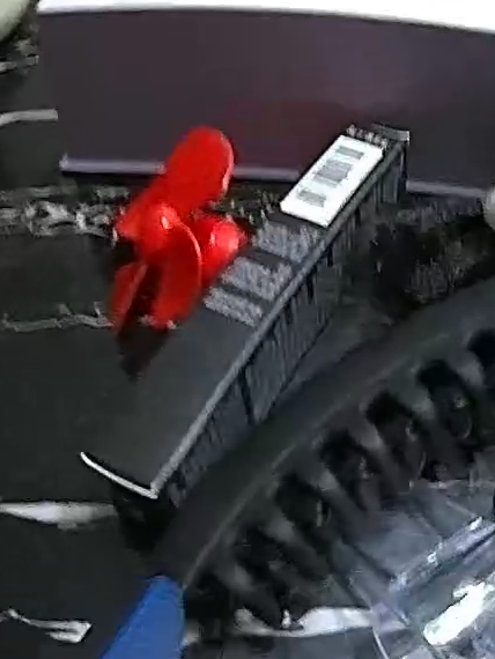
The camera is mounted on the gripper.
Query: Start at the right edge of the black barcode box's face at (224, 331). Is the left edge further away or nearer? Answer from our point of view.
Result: further away
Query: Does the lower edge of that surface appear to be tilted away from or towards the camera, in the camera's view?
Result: towards
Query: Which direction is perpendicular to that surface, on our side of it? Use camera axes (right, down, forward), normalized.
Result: x=-0.10, y=-0.61, z=-0.79
